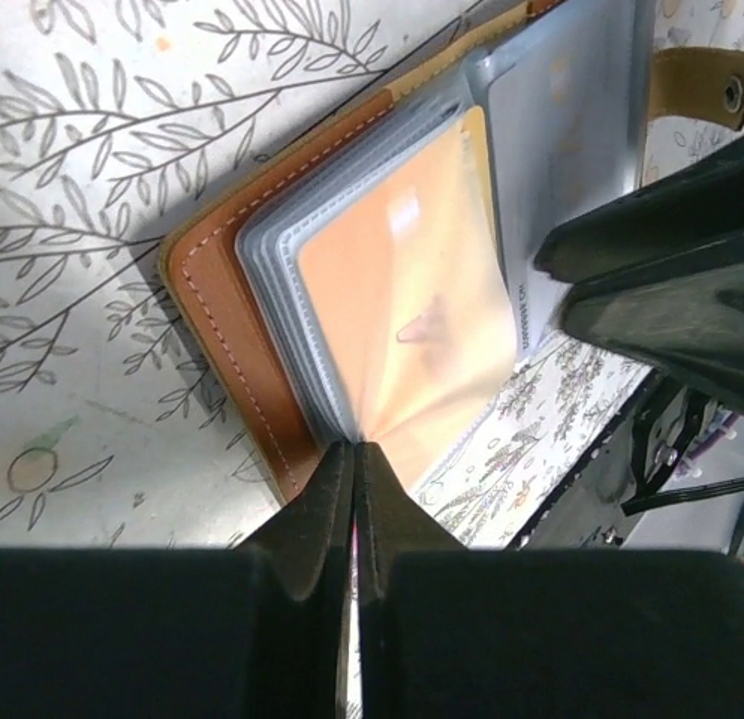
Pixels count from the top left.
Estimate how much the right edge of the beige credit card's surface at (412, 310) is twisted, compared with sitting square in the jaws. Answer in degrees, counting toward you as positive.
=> -45
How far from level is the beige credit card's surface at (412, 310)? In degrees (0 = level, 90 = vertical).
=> 1 degree
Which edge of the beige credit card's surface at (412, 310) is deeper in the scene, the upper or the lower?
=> lower
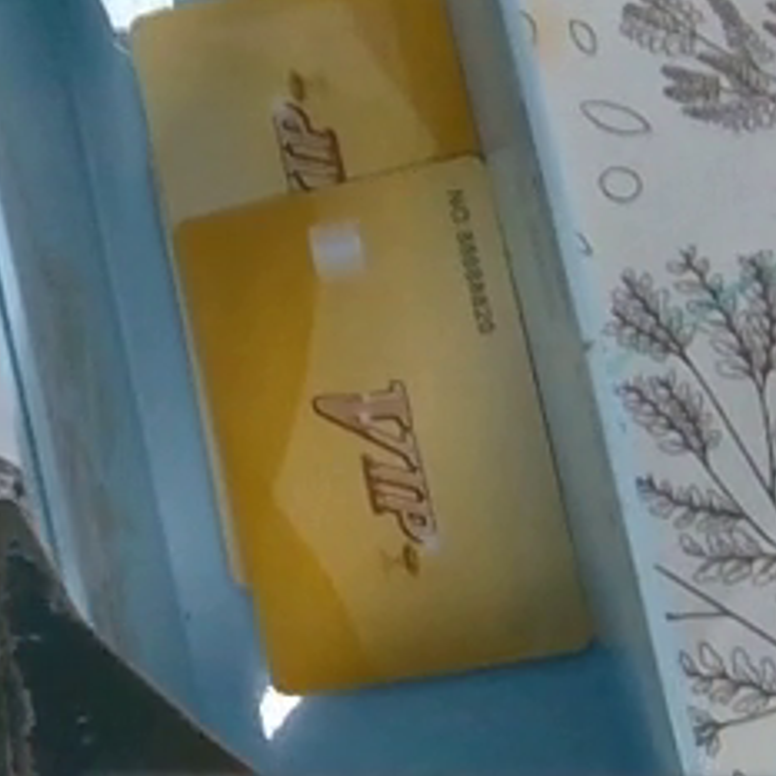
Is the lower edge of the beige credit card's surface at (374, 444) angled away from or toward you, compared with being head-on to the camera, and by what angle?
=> 3 degrees away
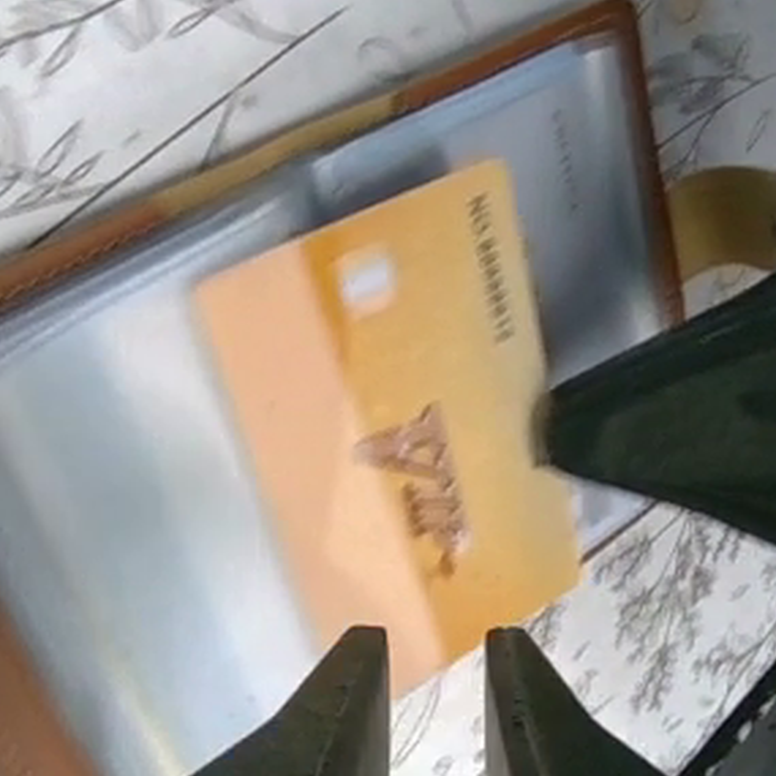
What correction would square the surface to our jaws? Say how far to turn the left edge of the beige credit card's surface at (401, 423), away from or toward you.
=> turn it 31 degrees away from me
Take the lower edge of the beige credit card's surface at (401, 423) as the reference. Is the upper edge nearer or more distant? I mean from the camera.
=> nearer
